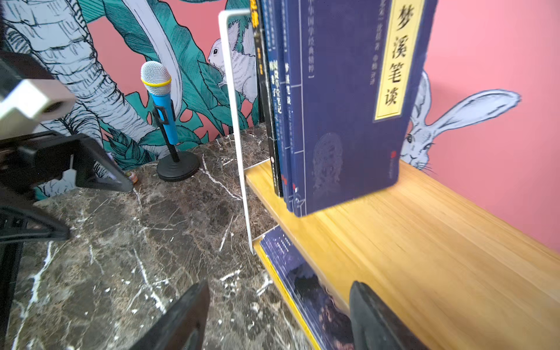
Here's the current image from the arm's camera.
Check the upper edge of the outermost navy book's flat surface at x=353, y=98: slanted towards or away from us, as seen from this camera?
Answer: Towards us.
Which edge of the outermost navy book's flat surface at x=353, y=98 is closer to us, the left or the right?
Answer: The left edge.
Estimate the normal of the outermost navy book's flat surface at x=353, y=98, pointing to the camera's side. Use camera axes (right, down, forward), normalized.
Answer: (0.32, 0.41, -0.85)
